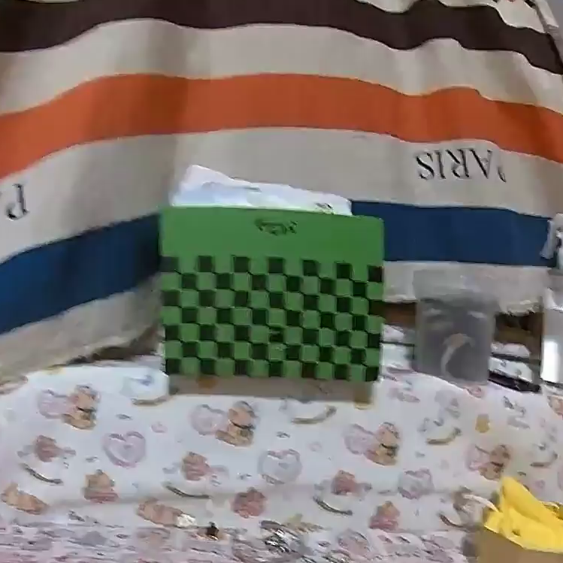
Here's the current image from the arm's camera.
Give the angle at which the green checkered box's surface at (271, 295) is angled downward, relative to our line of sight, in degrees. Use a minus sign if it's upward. -1
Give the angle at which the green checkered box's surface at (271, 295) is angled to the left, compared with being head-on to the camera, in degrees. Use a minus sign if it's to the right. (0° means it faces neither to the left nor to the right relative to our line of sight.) -7
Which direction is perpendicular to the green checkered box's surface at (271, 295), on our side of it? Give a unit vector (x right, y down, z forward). x=0.15, y=-0.04, z=-0.99
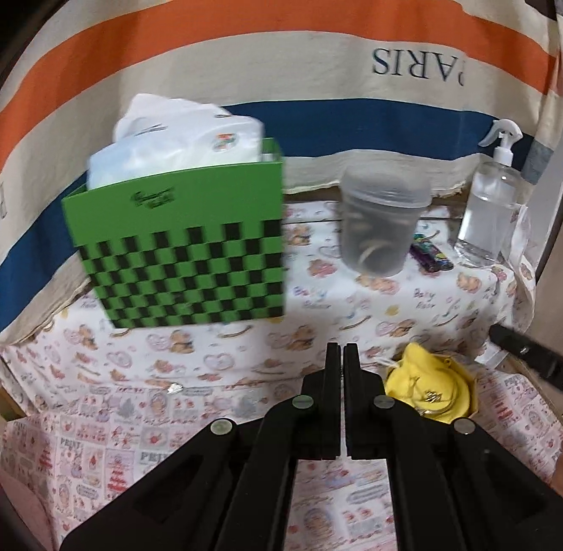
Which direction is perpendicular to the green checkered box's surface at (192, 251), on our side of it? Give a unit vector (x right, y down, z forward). x=0.10, y=0.60, z=-0.79
